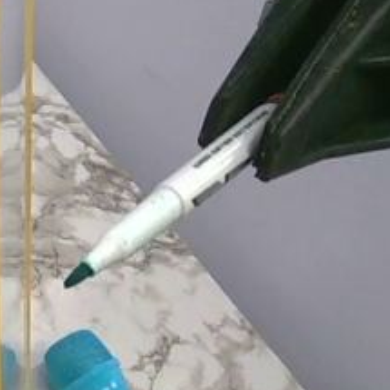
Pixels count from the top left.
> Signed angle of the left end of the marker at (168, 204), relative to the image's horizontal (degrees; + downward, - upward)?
39
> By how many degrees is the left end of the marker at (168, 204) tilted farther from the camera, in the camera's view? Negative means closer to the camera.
-39
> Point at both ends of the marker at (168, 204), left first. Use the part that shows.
(65, 287) and (282, 111)
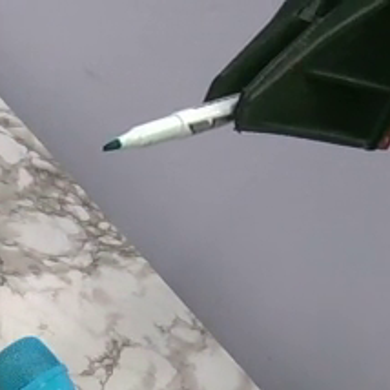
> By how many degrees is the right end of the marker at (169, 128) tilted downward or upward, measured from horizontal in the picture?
Up by 16°
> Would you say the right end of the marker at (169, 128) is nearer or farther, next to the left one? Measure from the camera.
Farther
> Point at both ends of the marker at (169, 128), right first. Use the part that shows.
(239, 108) and (102, 148)
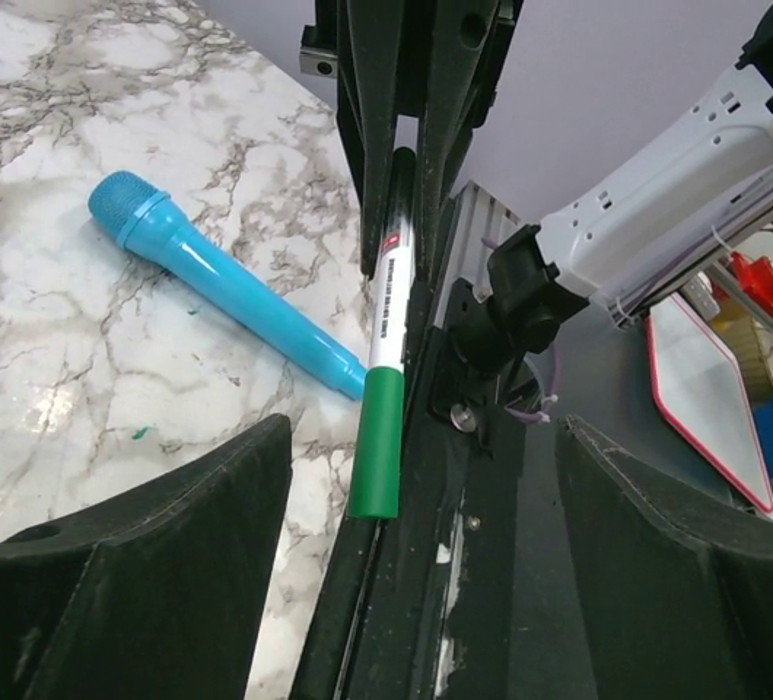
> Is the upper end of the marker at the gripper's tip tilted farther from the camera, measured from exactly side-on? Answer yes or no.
Yes
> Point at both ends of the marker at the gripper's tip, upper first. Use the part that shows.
(406, 149) and (373, 518)
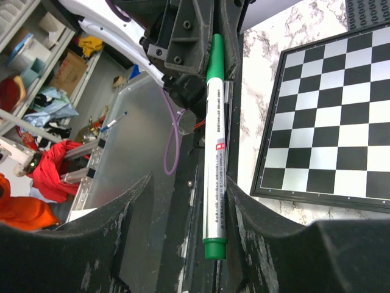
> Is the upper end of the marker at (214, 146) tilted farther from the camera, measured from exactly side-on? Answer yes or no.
Yes
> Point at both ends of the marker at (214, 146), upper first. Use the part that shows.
(215, 34) and (213, 258)
